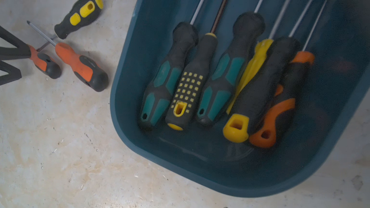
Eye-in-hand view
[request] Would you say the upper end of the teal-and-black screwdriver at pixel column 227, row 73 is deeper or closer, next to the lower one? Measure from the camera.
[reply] Deeper.
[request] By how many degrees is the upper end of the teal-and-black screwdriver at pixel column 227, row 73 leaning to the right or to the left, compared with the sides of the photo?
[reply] 26° right.
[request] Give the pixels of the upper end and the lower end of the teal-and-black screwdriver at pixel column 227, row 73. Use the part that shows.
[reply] column 263, row 0 and column 202, row 124
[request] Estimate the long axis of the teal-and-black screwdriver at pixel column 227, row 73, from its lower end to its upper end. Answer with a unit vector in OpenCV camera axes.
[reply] [0.41, -0.88, 0.24]
